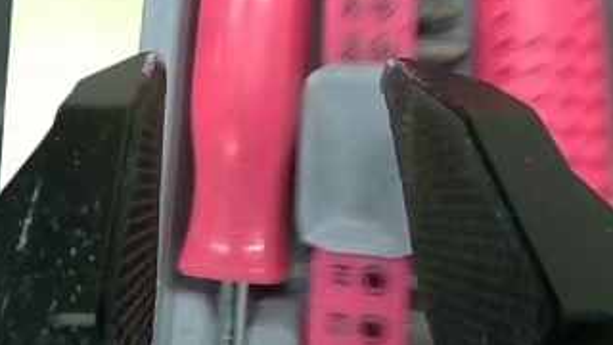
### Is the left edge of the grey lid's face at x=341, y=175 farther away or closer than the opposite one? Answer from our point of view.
Farther away.

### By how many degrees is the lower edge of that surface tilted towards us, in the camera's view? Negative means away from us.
0

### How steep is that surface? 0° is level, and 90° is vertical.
6°.

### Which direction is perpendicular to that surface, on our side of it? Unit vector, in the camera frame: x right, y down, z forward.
[-0.20, -0.01, -0.98]

